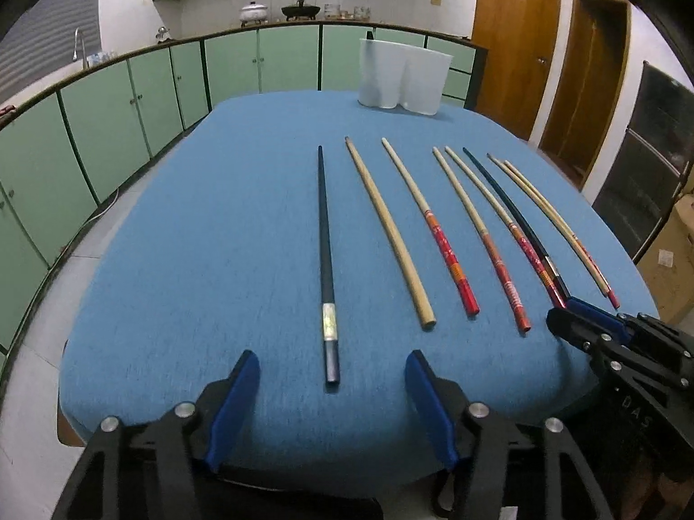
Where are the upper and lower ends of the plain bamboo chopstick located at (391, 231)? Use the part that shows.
(345, 138) and (431, 328)
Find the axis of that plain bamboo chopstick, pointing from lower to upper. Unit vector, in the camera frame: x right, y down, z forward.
x=-0.18, y=-0.72, z=0.67
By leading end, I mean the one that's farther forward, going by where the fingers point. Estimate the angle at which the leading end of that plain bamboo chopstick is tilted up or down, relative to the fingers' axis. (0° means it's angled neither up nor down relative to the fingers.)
37 degrees up
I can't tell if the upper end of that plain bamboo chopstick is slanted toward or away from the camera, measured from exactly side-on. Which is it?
away from the camera
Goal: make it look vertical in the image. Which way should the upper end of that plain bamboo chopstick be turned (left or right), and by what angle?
turn it 24 degrees right
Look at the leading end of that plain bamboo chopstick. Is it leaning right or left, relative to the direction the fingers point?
left
